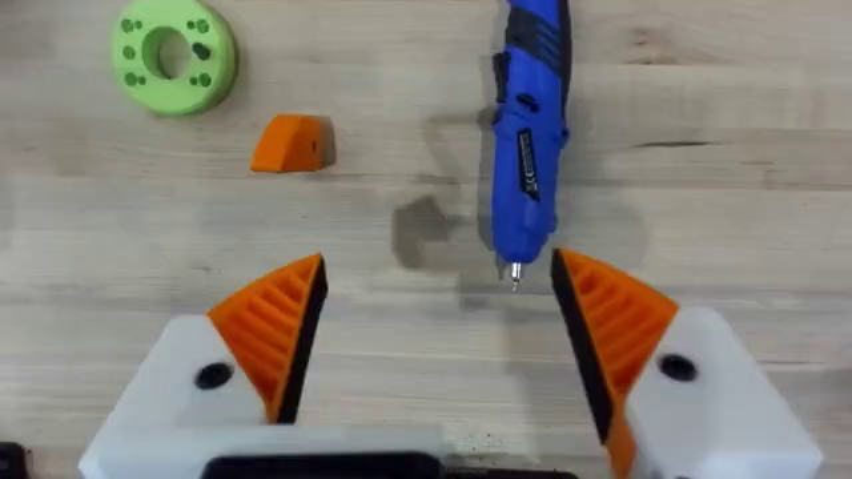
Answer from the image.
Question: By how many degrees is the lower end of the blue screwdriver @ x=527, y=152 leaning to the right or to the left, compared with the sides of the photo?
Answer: 5° left

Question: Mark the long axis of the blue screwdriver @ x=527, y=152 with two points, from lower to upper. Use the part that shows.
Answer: x=515, y=290 and x=541, y=0

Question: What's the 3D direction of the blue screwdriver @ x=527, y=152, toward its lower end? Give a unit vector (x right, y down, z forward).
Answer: x=-0.07, y=0.99, z=0.13

